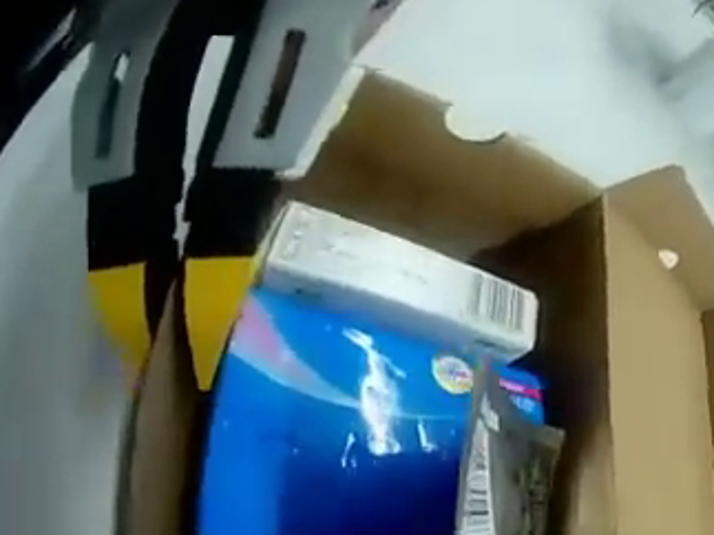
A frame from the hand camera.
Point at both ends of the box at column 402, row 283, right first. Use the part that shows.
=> column 538, row 334 and column 267, row 241
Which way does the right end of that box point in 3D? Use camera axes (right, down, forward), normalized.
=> [0.93, 0.34, 0.16]
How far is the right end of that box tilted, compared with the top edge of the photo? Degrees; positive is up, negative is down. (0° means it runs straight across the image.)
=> -19
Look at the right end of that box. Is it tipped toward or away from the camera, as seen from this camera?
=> Away.
